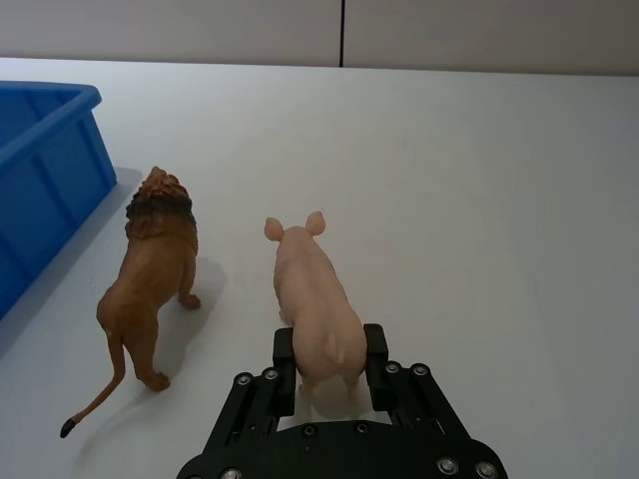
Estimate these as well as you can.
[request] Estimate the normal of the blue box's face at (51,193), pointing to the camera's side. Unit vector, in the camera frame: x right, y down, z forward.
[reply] (0.99, 0.13, -0.01)
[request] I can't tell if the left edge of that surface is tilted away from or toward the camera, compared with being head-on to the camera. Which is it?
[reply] Toward the camera
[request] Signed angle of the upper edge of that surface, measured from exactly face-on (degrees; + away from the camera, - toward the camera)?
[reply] -9
